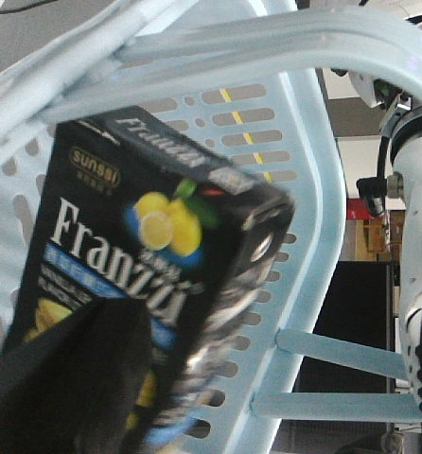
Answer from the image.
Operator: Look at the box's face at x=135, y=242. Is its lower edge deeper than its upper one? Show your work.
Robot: Normal (right, down, forward): x=-0.57, y=0.22, z=-0.79
Result: yes
